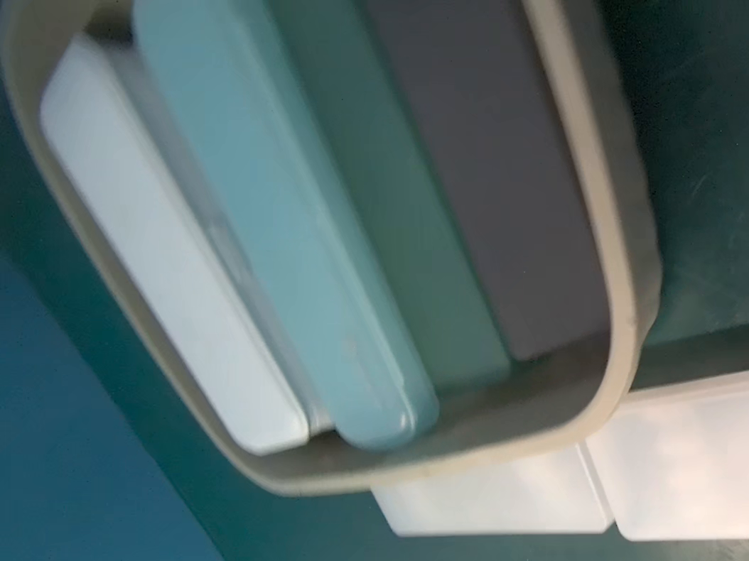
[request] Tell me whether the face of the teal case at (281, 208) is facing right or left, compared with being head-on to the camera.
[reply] Left
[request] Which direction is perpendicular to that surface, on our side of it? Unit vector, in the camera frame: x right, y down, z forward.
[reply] (-0.78, 0.22, -0.59)
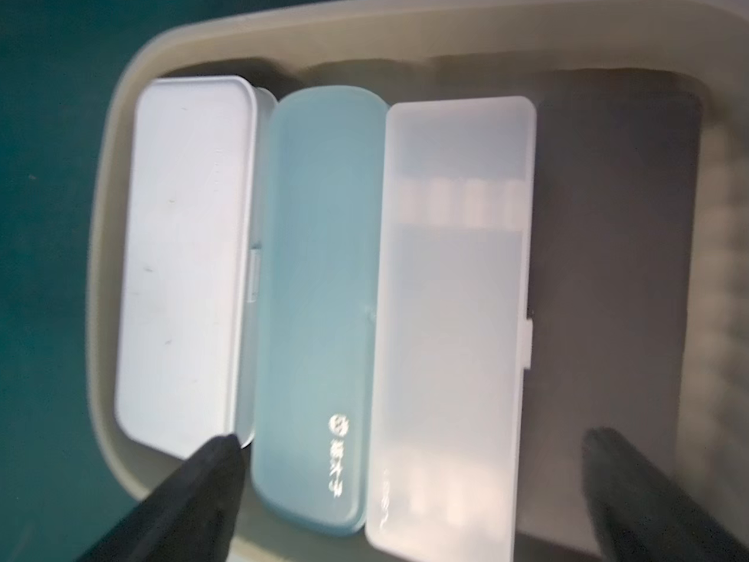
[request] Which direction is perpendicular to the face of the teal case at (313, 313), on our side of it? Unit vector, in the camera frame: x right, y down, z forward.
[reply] (-0.37, 0.06, -0.93)
